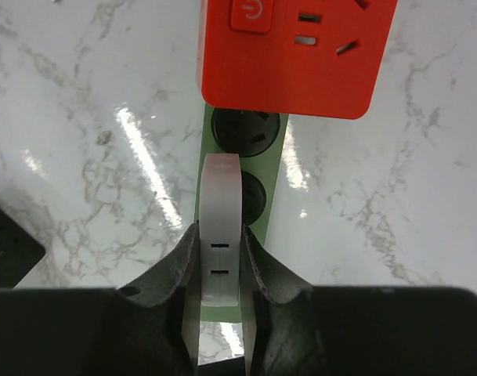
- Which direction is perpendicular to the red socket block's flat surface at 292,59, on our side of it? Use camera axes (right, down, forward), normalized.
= x=0.11, y=0.46, z=-0.88
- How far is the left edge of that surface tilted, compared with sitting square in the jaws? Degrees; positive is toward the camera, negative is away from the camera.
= 3
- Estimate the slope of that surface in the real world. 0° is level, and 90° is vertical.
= 7 degrees
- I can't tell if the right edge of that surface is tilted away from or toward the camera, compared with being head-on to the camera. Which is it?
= away from the camera
